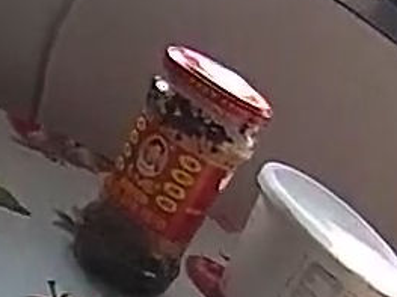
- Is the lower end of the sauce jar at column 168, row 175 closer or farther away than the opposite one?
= farther away
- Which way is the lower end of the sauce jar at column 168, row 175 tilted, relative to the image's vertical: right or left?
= left
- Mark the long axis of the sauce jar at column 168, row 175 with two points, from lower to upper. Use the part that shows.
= column 108, row 285 and column 224, row 65
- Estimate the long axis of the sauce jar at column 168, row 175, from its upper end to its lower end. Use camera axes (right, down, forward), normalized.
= [-0.49, 0.84, 0.25]
